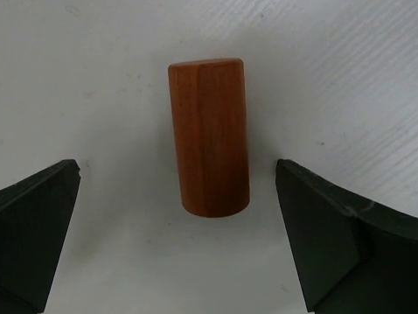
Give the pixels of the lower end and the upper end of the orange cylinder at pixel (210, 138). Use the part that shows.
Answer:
(214, 217) and (206, 59)
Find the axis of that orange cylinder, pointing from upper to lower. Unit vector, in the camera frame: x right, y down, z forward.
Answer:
(0.05, 0.93, 0.36)
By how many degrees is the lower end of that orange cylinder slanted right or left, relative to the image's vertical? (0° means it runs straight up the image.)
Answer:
3° right
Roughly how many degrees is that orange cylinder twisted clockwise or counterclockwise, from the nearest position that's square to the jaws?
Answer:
4° counterclockwise
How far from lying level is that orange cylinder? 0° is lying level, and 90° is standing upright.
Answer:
1°
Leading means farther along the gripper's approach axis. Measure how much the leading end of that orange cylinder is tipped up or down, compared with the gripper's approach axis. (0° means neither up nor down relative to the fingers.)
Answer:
55° up
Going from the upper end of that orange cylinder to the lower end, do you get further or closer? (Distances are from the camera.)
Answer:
further
